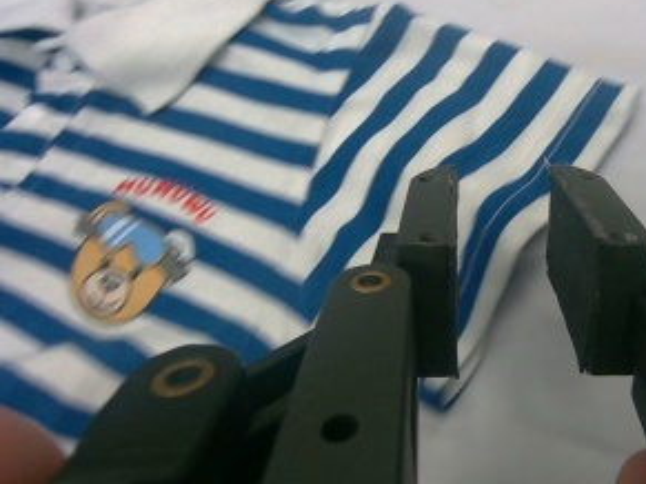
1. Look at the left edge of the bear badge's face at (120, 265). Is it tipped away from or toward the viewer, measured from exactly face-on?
away
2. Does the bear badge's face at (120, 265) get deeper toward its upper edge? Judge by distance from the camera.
yes
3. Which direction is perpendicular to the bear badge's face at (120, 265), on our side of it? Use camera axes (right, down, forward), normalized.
x=-0.38, y=-0.39, z=-0.84
